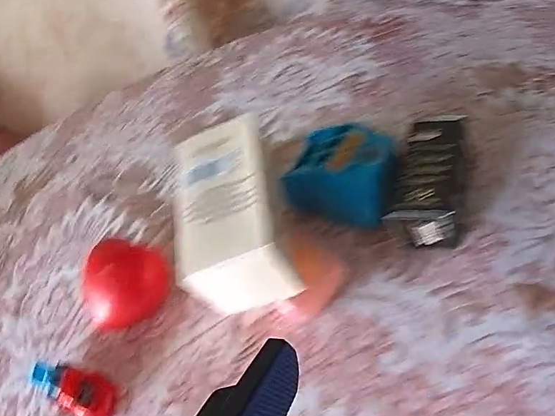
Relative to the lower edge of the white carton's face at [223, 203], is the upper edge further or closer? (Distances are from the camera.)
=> Further.
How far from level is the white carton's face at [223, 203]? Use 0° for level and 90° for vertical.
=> 8°.
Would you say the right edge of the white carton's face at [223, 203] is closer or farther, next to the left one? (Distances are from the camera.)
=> Closer.
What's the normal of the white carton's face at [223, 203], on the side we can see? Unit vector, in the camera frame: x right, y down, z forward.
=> (-0.33, -0.54, -0.78)
